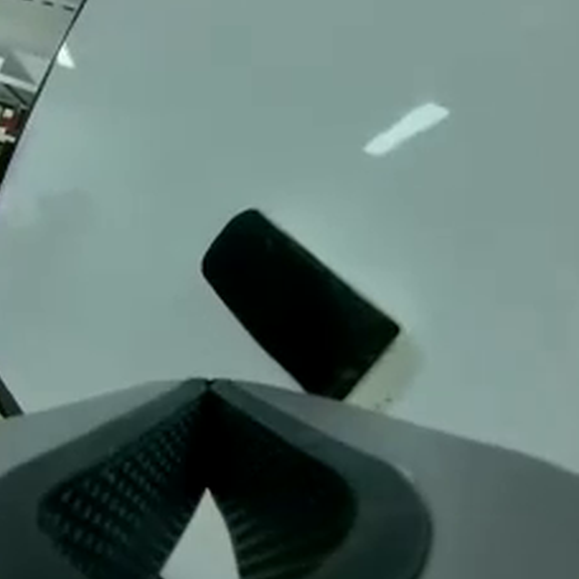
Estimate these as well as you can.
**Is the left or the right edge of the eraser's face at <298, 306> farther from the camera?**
left

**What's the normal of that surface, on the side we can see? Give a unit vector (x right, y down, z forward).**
(-0.49, -0.08, -0.87)

